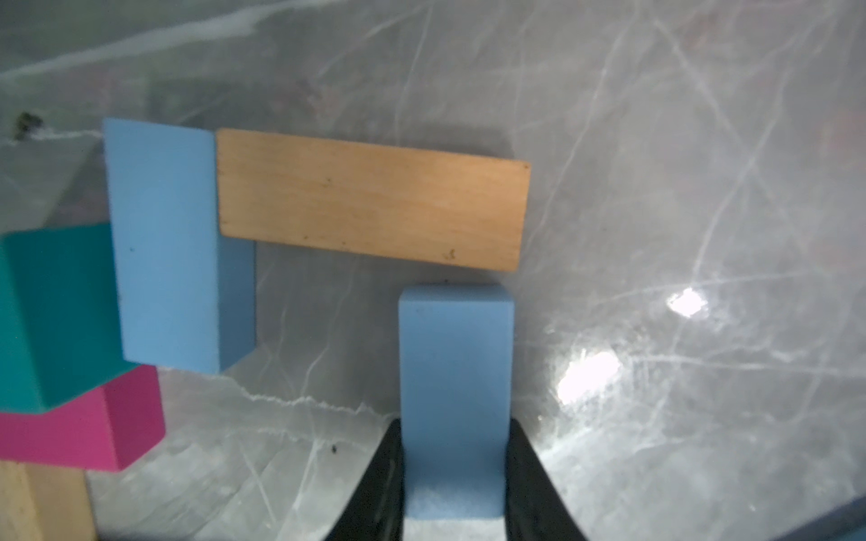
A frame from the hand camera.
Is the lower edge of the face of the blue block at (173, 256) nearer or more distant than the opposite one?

More distant

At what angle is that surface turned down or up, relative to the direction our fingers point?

16° up

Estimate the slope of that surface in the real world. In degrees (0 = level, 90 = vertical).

2°

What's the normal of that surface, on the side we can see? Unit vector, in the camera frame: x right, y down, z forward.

[-0.06, 0.20, -0.98]

